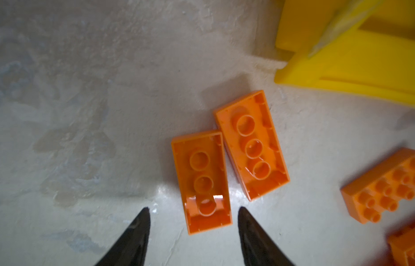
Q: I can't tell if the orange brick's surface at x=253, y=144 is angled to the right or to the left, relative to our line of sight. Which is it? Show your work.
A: Normal (right, down, forward): (0.23, 0.22, -0.95)
Result: right
